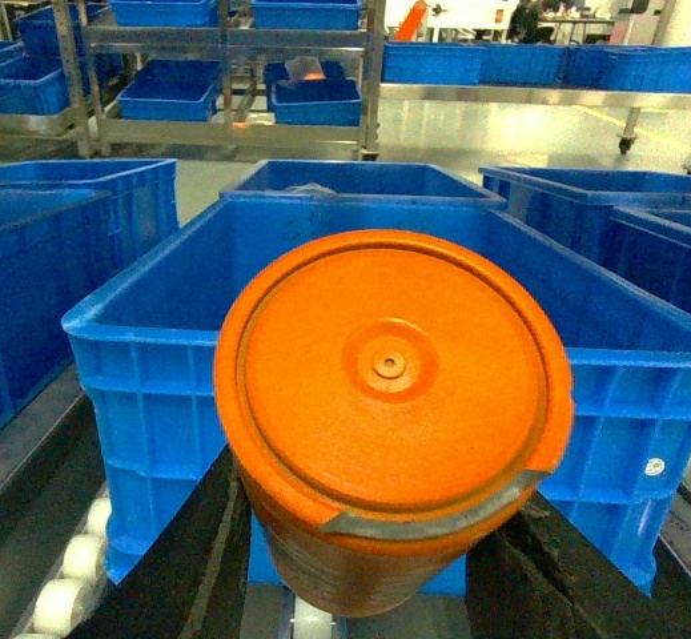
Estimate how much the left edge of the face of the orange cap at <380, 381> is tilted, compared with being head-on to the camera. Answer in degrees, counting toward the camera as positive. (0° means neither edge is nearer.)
7

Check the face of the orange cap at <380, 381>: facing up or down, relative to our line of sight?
up

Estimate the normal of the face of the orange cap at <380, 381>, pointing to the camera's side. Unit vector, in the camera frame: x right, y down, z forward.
(0.06, -0.39, -0.92)

